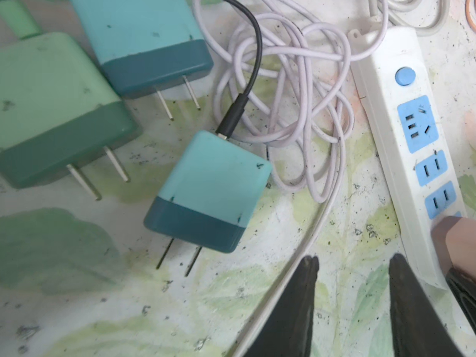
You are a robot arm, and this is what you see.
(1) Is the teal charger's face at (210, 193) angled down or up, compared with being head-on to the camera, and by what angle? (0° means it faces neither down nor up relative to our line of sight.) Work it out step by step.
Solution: Normal (right, down, forward): (0.11, 0.07, -0.99)
Result: Down by 7°
